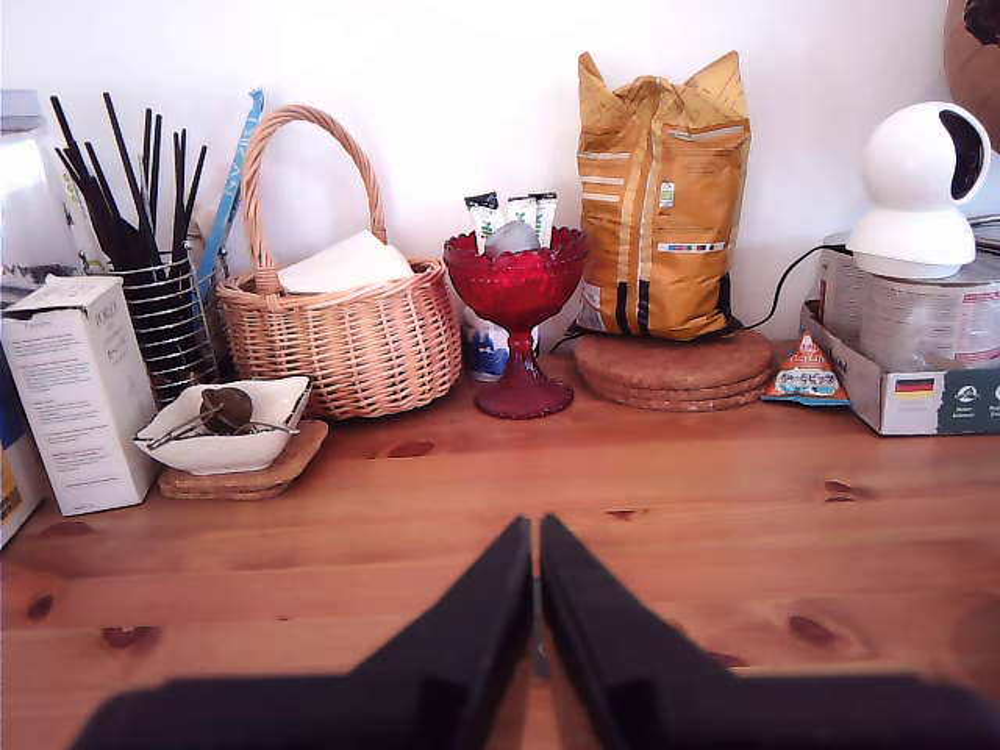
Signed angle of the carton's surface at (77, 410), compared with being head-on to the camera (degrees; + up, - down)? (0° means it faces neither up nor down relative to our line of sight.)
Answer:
-28
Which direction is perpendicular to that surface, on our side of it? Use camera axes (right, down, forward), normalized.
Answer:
[0.22, 0.41, -0.88]
